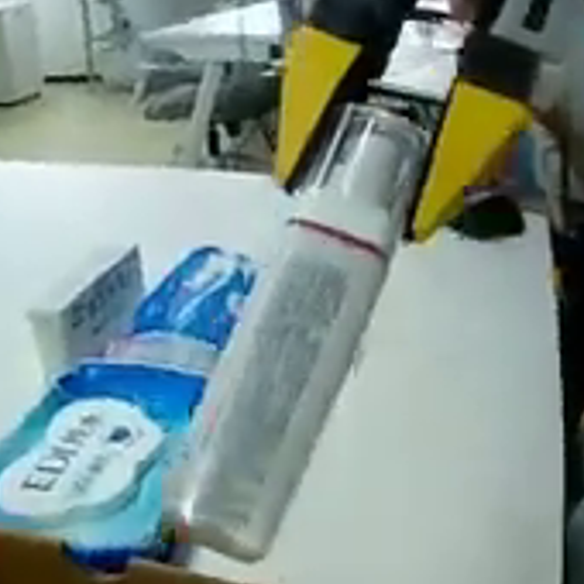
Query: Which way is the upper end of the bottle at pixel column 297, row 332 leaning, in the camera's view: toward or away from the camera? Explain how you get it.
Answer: Ends: upper column 387, row 114; lower column 204, row 550
Axis, lower to upper (right, down, forward): [0.37, -0.88, 0.31]
Result: away
